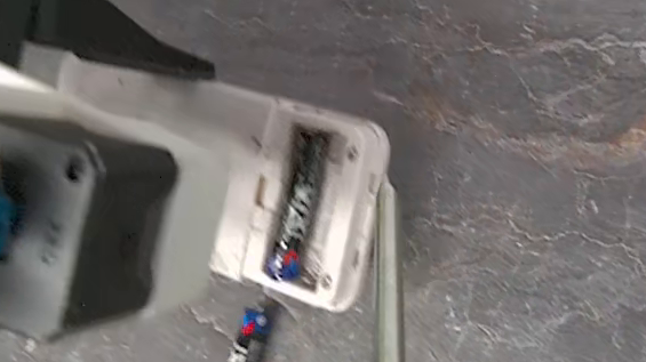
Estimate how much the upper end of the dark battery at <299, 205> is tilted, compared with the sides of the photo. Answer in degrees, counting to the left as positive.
-14
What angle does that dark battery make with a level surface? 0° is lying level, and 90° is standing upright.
17°.
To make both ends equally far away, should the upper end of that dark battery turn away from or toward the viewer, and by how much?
Turn it 6° away from the viewer.
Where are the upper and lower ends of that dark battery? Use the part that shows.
<317, 130> and <280, 281>
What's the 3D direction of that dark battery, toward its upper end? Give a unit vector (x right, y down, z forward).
(0.25, -0.97, -0.07)
